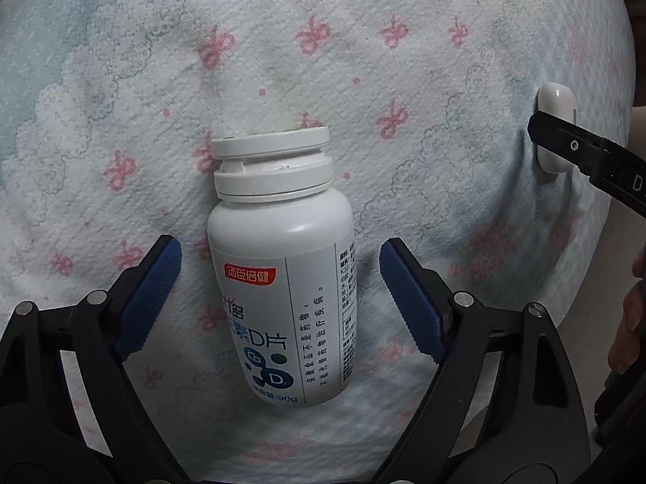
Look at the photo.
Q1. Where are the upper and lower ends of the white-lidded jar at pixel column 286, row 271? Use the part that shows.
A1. column 269, row 132 and column 305, row 406

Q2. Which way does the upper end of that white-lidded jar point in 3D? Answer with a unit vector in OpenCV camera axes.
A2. (-0.09, -0.94, -0.33)

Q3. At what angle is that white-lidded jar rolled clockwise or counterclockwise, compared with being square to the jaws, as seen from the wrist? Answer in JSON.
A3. {"direction": "counterclockwise", "degrees": 8}

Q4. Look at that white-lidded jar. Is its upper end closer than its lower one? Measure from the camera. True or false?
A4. True

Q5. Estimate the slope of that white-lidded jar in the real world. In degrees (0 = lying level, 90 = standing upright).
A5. 6°

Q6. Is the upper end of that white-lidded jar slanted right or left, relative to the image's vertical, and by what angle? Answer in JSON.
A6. {"direction": "left", "degrees": 8}

